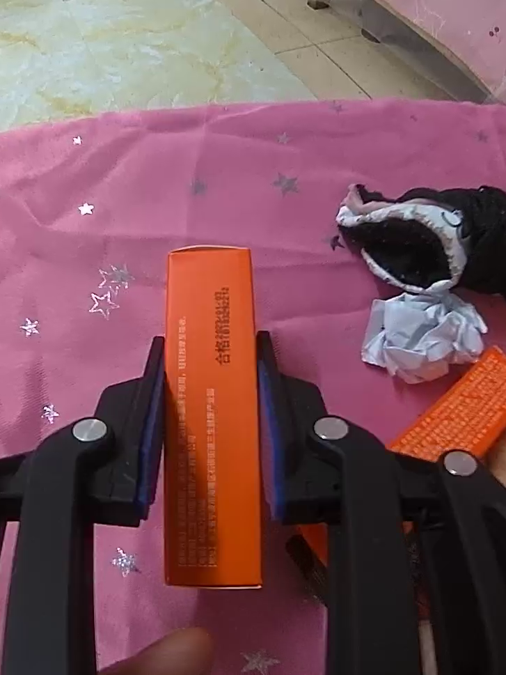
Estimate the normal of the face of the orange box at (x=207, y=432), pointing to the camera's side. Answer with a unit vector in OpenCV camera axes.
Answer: (0.04, -0.32, -0.95)
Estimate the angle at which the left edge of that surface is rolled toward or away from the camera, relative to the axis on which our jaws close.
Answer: 4 deg away from the camera.
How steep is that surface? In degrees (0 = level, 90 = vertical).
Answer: 5 deg.
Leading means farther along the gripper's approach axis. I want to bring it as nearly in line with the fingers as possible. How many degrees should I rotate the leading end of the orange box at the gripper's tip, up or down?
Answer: Turn it 43 deg down.
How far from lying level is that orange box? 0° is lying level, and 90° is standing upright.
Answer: 2 deg.
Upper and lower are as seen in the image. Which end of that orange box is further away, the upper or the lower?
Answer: The upper end.
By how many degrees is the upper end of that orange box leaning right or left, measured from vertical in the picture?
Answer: 1 deg left.
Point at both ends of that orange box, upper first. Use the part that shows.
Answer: (x=207, y=246) and (x=216, y=589)
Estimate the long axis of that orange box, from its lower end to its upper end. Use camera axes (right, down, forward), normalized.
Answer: (-0.06, -0.95, 0.32)
